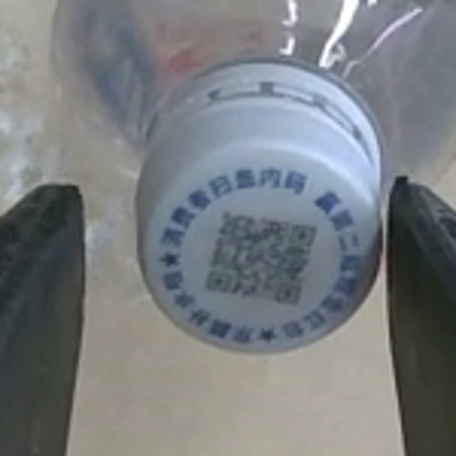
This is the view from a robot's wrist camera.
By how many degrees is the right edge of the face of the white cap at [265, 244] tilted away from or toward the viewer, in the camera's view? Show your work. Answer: Normal (right, down, forward): x=-0.04, y=0.50, z=-0.86
Result: Toward the viewer by 1 degree
